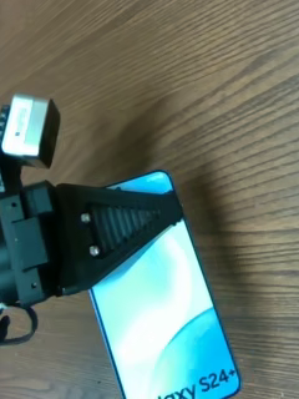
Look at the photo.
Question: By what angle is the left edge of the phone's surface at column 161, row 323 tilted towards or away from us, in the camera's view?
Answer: 0 degrees

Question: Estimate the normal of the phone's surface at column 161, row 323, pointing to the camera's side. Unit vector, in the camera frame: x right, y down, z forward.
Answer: [-0.02, -0.11, -0.99]

